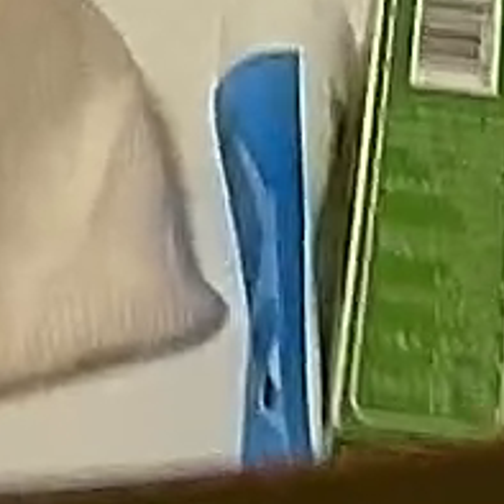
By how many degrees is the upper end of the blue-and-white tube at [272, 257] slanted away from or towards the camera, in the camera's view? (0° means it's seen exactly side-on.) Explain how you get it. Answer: Ends: upper [252, 52]; lower [291, 462]
Axis, lower to upper (right, down, forward): x=-0.09, y=-0.95, z=0.31
Result: away by 18°
